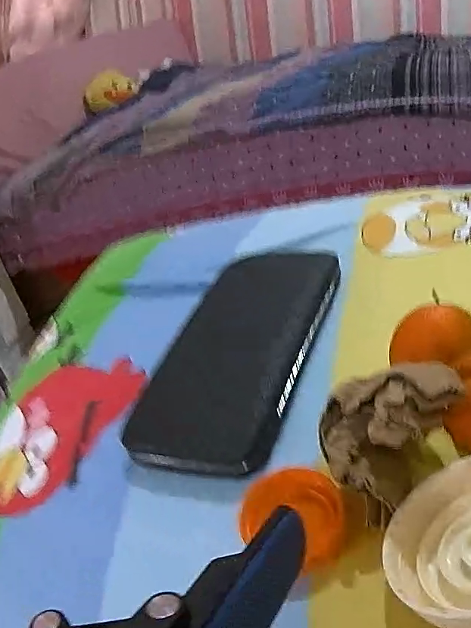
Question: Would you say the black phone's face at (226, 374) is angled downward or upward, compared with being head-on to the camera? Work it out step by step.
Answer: Normal (right, down, forward): (-0.32, -0.77, -0.55)
Result: Up.

